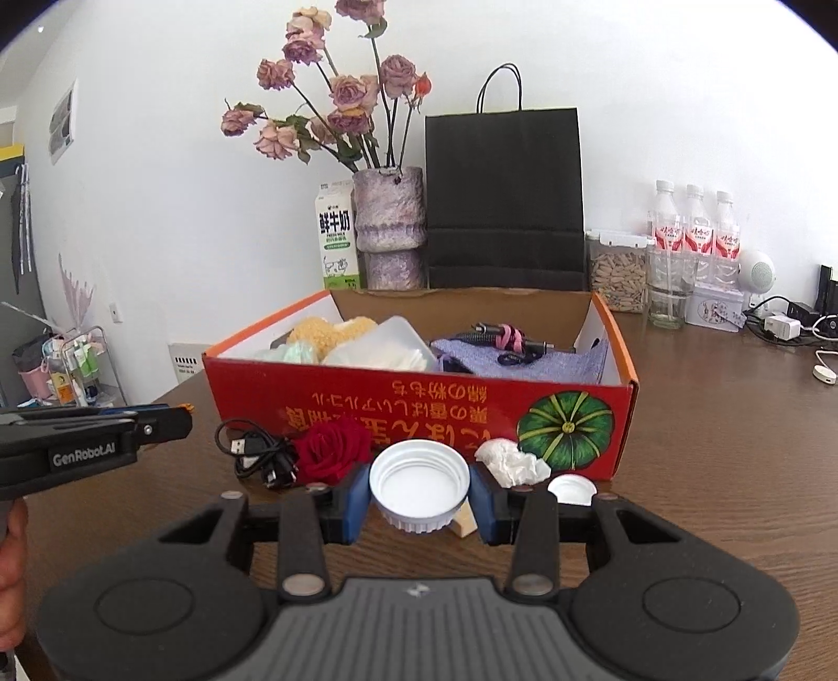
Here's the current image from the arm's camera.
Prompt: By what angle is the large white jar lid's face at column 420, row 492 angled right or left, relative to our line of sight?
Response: 0°

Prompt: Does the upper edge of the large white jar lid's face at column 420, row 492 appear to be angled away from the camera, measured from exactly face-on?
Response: Yes

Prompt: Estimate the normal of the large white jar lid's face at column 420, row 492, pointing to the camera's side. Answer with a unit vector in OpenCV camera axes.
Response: (0.00, -0.88, -0.48)

